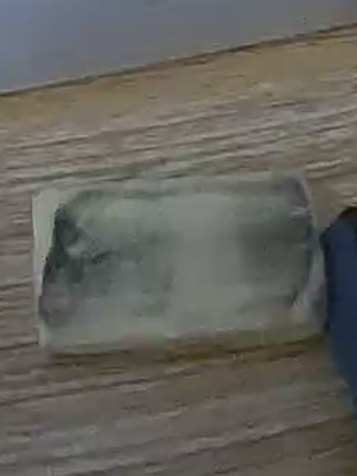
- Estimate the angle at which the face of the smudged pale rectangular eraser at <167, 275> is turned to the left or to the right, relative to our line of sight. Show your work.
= Normal (right, down, forward): x=0.05, y=-0.24, z=-0.97
Result: Right by 2 degrees.
